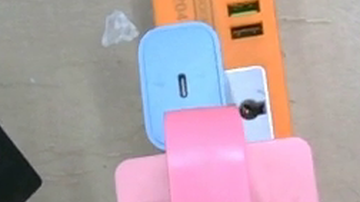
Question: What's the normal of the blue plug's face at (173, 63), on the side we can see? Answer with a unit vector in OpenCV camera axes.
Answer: [-0.17, -0.28, -0.95]

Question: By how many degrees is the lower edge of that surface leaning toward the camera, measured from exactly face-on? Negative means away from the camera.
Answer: 20

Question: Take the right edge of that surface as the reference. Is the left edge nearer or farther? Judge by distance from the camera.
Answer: farther

